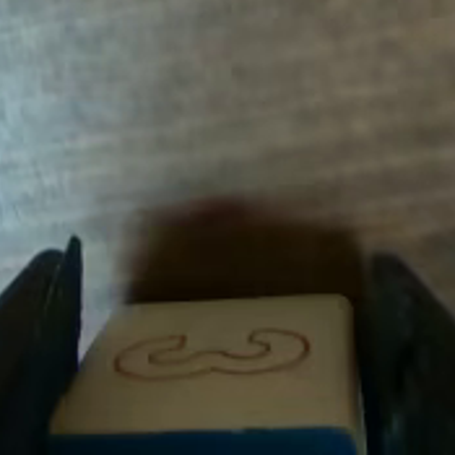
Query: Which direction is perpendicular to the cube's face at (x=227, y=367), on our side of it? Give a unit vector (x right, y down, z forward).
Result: [-0.08, -0.96, -0.28]
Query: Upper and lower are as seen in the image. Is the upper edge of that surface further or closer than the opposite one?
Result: further
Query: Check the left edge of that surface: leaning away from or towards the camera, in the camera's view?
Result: away from the camera
